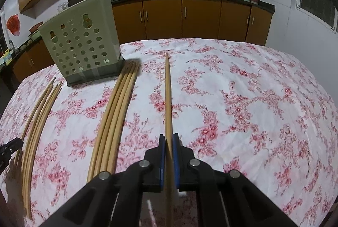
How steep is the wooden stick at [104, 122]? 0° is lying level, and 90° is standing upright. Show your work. Ends: upper [127, 64]; lower [89, 183]
Axis, lower to upper (right, down, forward): (0.02, -0.81, 0.58)
Up: (-0.03, -0.61, -0.79)
Result: 2°
